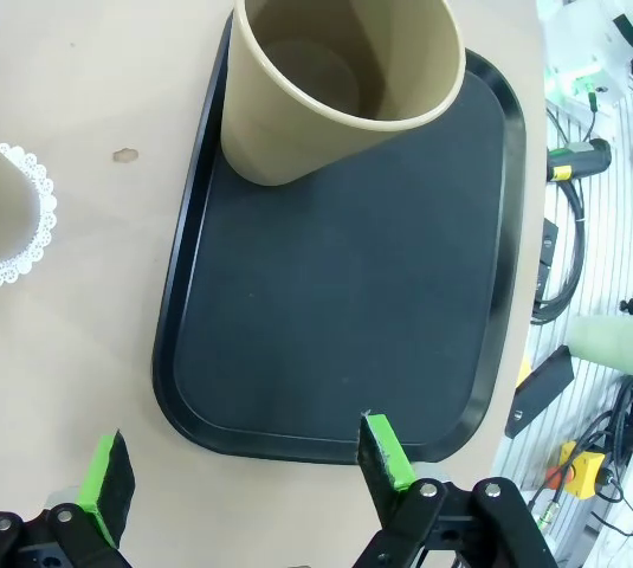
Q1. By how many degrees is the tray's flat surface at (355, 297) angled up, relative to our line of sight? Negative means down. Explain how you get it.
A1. Normal (right, down, forward): [0.32, 0.03, -0.95]
Result: -4

